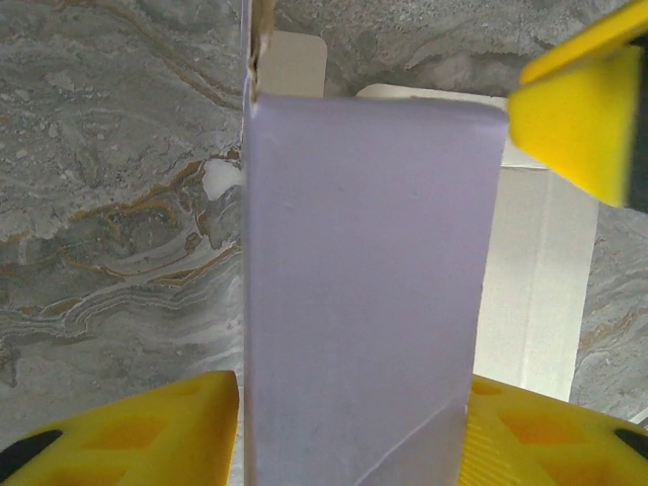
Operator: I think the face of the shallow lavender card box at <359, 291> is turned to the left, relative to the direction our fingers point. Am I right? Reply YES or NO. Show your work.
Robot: Normal (right, down, forward): [0.19, 0.19, -0.96]
Fingers: [0.02, -0.43, 0.90]
Result: NO
